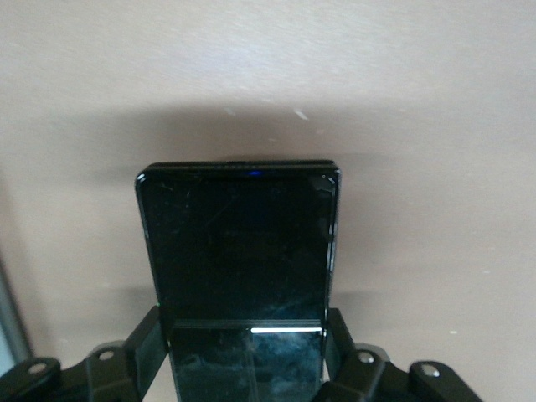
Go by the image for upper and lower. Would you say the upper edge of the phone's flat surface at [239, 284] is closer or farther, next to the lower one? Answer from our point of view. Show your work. Normal (right, down, forward): [0.00, 0.35, -0.94]
Result: closer
